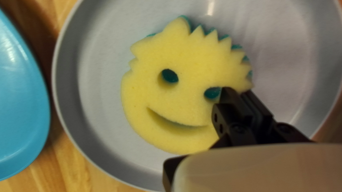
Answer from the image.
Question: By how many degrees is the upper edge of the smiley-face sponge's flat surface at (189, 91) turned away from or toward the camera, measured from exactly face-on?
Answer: 17° toward the camera

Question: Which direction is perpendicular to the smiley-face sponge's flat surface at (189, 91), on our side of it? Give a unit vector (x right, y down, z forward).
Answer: [-0.11, 0.31, -0.94]

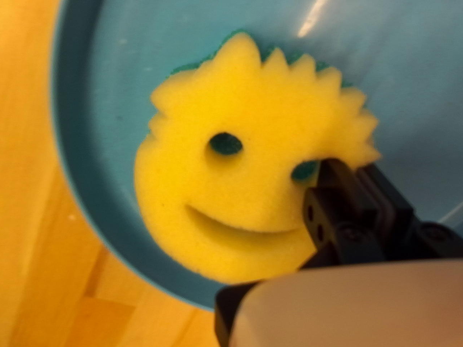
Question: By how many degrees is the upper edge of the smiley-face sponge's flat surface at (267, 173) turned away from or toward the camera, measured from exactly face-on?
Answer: 21° toward the camera

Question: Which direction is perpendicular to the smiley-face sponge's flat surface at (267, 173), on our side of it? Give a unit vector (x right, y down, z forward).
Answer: [0.02, 0.36, -0.93]

